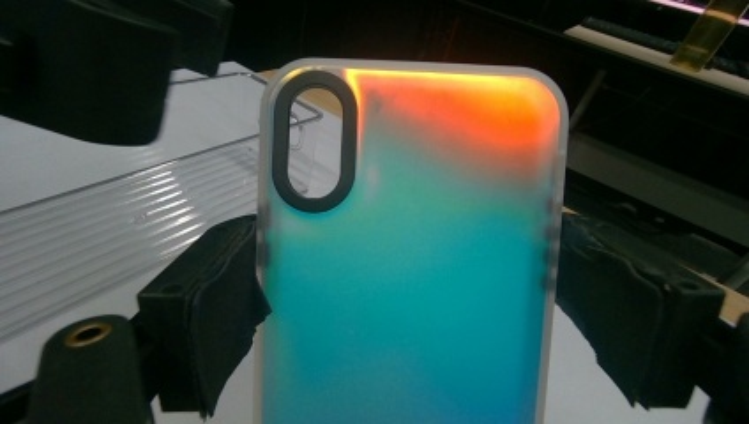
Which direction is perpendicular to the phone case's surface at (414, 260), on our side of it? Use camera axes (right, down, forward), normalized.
x=0.01, y=0.08, z=-1.00
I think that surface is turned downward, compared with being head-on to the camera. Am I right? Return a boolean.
true
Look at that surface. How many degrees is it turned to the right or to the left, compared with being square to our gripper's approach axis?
0 degrees
